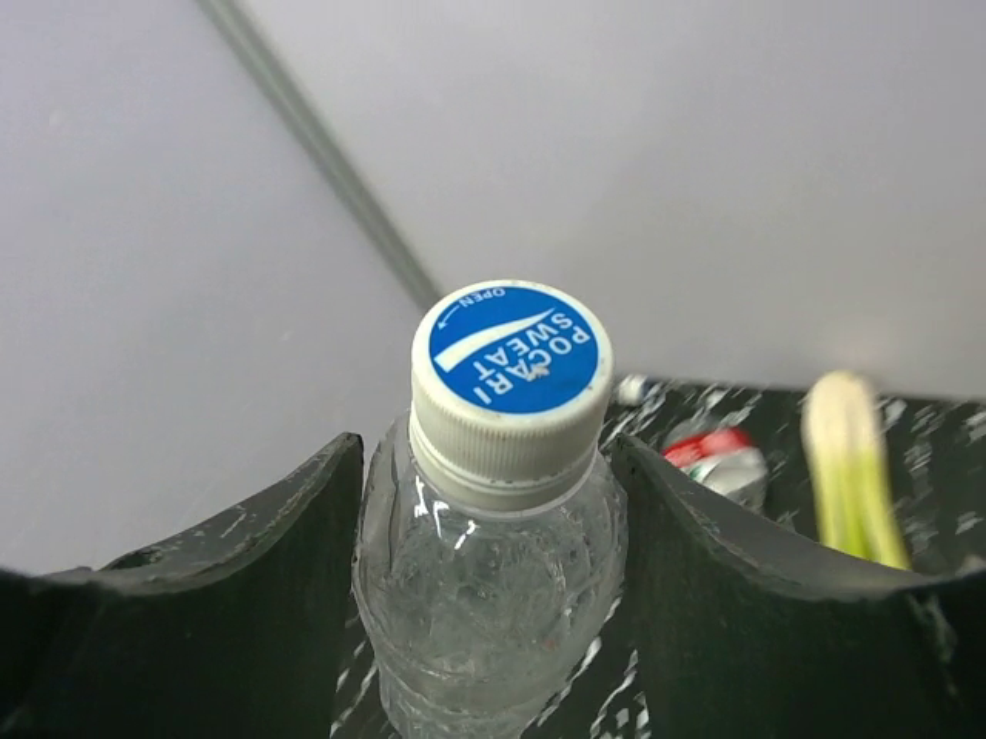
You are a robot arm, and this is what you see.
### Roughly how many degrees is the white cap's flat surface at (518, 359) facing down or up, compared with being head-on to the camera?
44° up

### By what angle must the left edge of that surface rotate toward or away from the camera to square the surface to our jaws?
Turn it 1° away from the camera

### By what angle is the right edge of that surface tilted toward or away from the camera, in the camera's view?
3° away

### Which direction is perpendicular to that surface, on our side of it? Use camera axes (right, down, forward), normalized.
[0.00, -0.68, -0.73]

